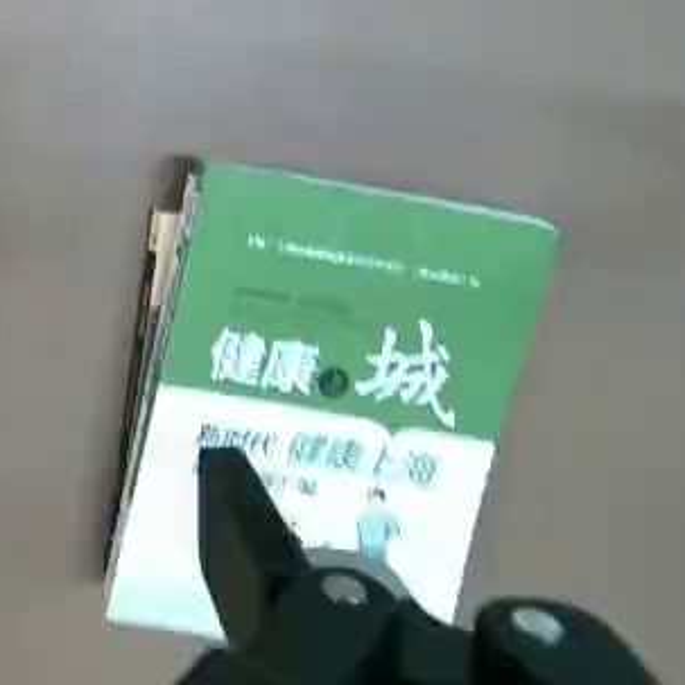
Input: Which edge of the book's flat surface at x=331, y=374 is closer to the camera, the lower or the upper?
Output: The upper edge
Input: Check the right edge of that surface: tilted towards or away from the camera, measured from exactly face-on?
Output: Away from the camera
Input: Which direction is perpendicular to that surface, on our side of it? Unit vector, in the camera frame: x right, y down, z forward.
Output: (0.33, 0.32, -0.89)
